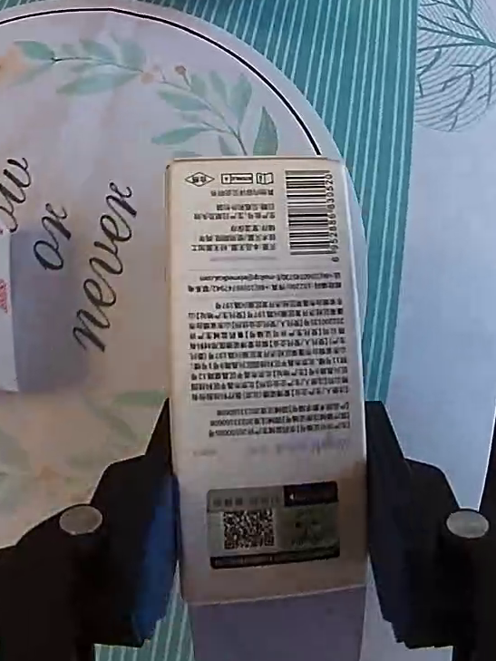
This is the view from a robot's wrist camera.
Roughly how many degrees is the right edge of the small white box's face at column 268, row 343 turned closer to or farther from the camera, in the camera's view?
7 degrees farther
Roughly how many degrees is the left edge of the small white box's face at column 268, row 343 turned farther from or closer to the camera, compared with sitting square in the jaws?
6 degrees closer
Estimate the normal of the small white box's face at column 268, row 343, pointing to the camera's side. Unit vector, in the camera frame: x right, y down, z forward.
x=0.09, y=-0.10, z=-0.99
